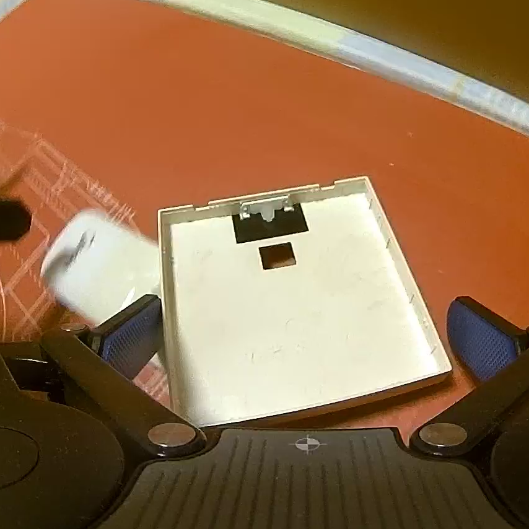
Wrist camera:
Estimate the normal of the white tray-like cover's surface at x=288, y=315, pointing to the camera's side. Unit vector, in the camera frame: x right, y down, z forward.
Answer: [-0.08, -0.50, -0.86]
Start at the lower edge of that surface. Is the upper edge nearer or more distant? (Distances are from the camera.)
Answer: more distant
